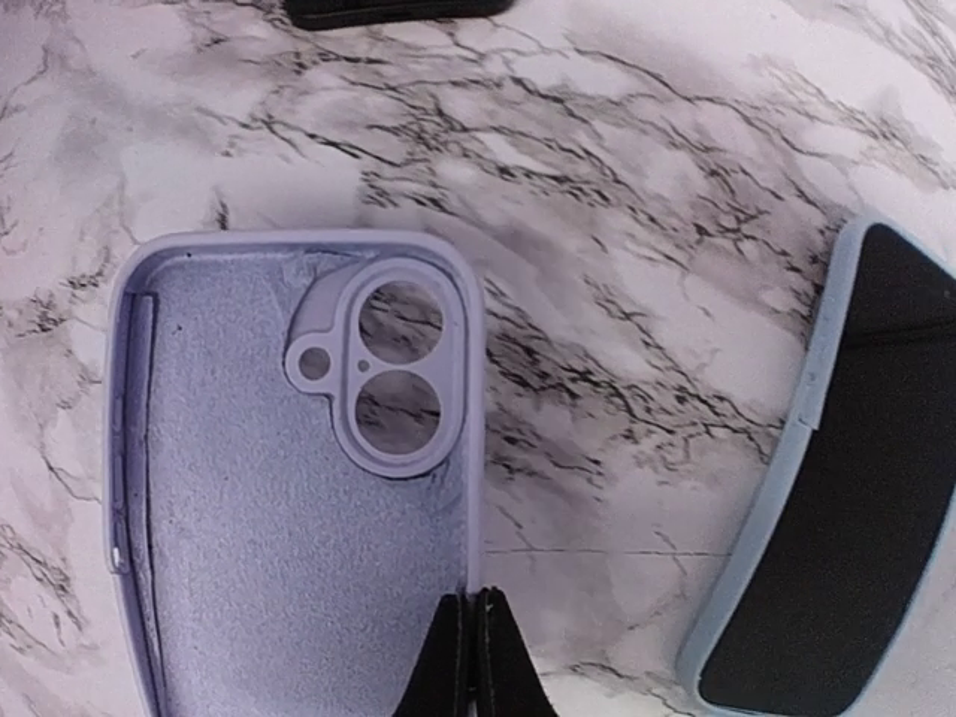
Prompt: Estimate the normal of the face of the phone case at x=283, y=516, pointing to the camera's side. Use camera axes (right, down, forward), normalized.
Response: [0.07, -0.03, -1.00]

